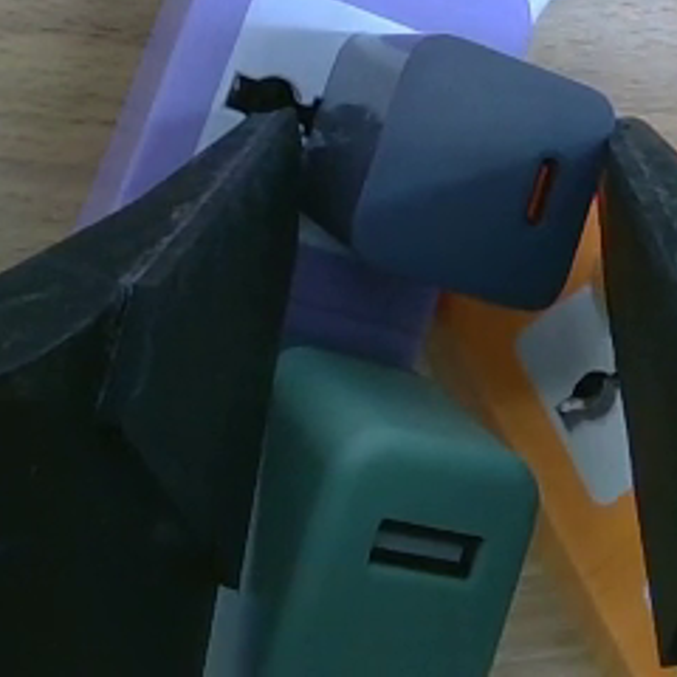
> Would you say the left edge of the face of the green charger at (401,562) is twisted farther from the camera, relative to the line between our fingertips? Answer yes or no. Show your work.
Normal (right, down, forward): (0.25, 0.27, -0.93)
Line between the fingertips: (0.99, 0.01, -0.14)
Result: No
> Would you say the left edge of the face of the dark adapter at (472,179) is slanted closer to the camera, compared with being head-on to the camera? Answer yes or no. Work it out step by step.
Normal (right, down, forward): (0.24, 0.30, -0.92)
Result: Yes
